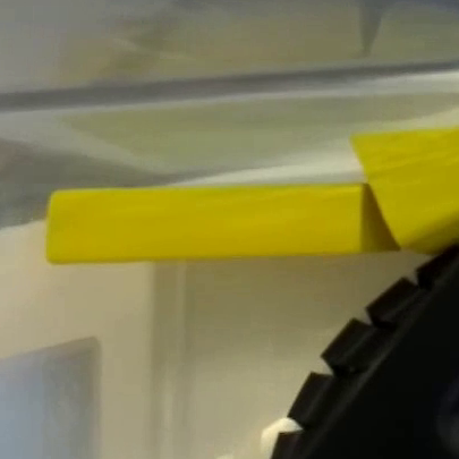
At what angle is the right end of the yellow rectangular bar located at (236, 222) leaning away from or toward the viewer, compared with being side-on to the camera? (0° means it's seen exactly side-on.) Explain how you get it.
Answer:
Ends: right (396, 218); left (46, 227)
Axis, left to right (right, down, forward): x=0.91, y=0.01, z=-0.42
Result: 25° toward
